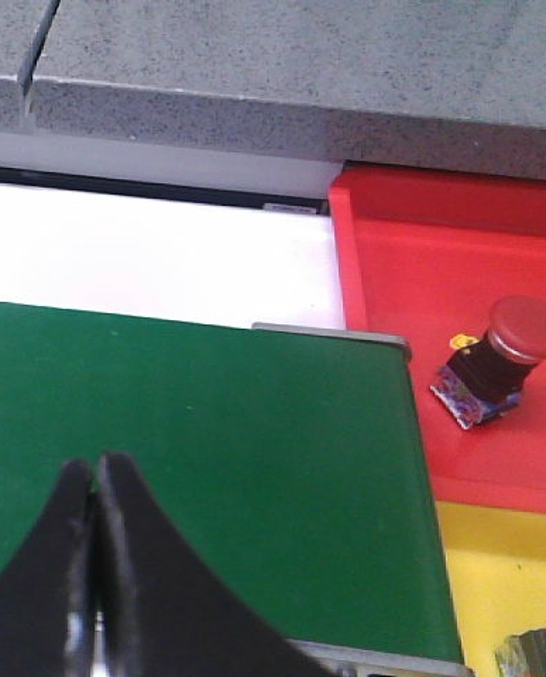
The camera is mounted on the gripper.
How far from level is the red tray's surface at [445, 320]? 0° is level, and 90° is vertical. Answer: 1 degree.
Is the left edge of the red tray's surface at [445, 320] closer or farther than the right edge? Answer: Closer.
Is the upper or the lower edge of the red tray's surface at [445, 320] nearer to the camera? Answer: The lower edge.
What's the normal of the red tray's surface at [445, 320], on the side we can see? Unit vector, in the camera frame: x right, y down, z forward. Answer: x=0.21, y=-0.62, z=-0.76
